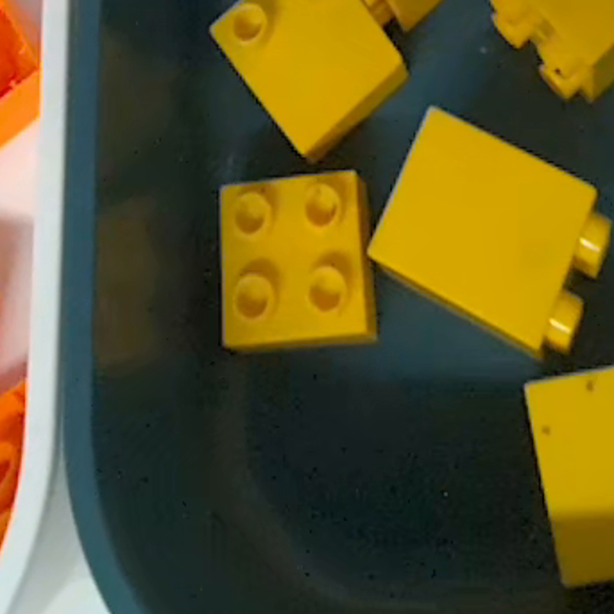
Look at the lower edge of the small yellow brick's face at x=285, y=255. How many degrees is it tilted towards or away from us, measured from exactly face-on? 6 degrees towards us.
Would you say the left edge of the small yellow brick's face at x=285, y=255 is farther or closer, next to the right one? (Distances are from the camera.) Farther.
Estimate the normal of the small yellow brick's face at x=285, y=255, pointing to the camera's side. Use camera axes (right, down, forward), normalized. x=-0.25, y=-0.07, z=-0.97
